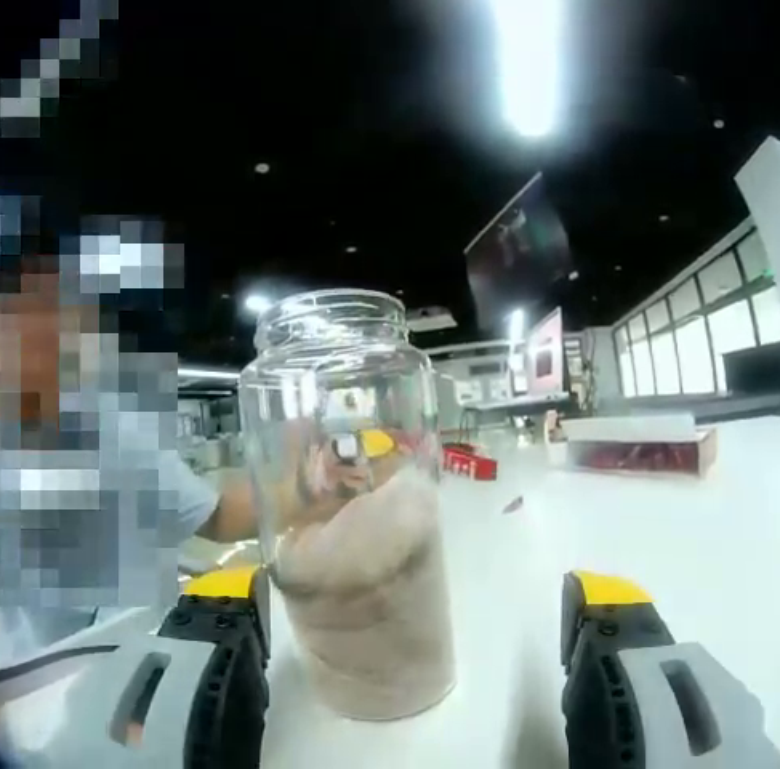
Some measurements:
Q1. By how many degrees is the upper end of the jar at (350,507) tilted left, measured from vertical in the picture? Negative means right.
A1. 6

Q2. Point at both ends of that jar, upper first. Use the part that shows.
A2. (337,290) and (385,719)

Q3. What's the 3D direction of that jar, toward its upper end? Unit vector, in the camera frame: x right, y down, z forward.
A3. (-0.07, -0.99, 0.10)

